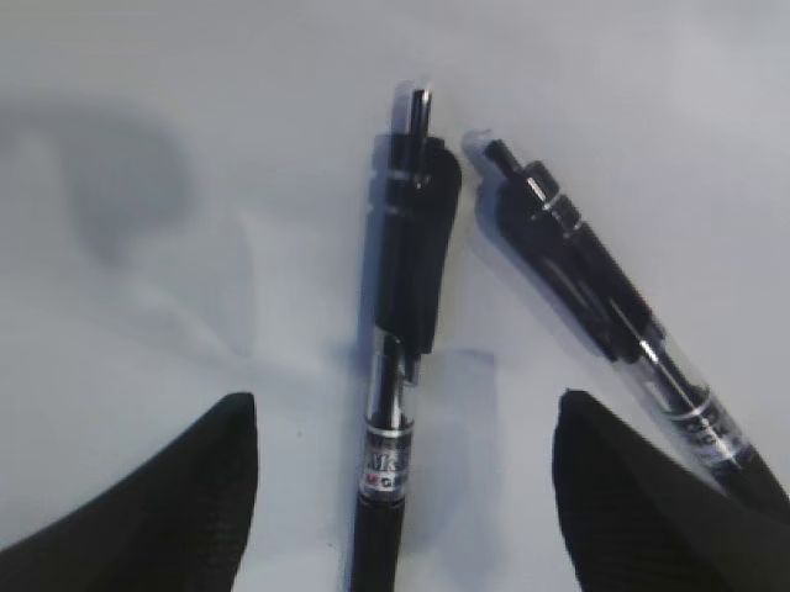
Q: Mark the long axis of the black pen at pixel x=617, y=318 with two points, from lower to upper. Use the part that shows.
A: x=782, y=525 and x=482, y=148
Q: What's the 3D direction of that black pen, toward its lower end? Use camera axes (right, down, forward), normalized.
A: x=0.64, y=0.74, z=0.19
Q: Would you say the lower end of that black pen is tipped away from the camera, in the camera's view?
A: yes
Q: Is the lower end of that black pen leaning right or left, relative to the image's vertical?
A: right
